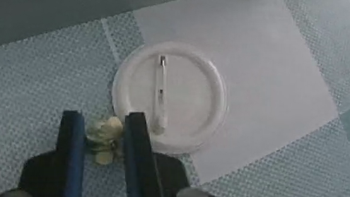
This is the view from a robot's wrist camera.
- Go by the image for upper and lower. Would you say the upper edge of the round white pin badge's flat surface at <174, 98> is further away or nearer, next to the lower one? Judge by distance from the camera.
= further away
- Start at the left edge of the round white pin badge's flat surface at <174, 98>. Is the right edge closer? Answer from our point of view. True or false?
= false
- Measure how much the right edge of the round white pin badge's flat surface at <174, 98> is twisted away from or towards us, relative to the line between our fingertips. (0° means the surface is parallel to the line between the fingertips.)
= away by 6°
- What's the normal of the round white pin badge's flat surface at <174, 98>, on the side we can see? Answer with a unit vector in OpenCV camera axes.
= (0.30, -0.30, -0.91)
